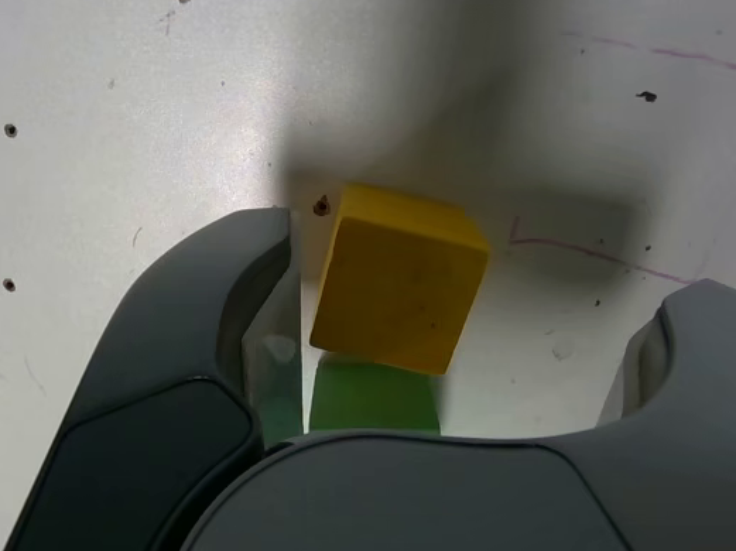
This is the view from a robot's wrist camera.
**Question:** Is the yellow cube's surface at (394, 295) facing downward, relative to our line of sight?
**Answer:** yep

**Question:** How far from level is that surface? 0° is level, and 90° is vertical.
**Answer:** 1 deg

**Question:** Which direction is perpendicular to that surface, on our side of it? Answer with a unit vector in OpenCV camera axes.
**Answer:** [0.00, 0.36, -0.93]

